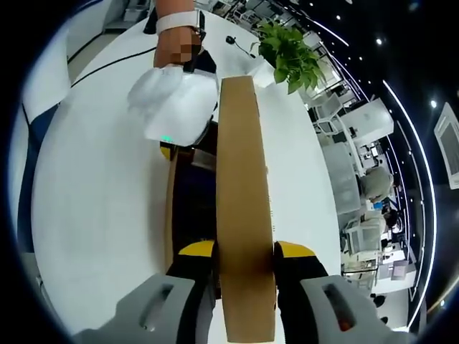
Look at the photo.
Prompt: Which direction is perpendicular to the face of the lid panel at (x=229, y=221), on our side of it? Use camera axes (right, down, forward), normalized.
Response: (-0.15, -0.43, -0.89)

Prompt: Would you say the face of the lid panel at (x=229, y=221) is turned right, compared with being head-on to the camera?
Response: no

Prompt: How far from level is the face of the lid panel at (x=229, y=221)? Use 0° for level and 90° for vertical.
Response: 42 degrees

